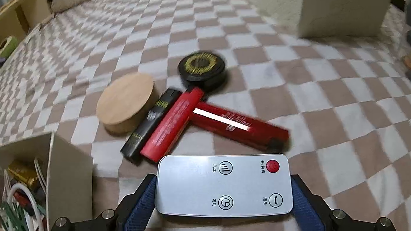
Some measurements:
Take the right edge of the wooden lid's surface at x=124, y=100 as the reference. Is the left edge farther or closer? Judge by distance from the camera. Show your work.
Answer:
Normal (right, down, forward): x=-0.13, y=-0.59, z=-0.80
Result: Farther
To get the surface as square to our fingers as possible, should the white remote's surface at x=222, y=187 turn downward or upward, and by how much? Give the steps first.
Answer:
Normal (right, down, forward): x=-0.11, y=-0.55, z=-0.83
Fingers: x=0.09, y=-0.19, z=0.98
Result: Turn it downward by 44 deg
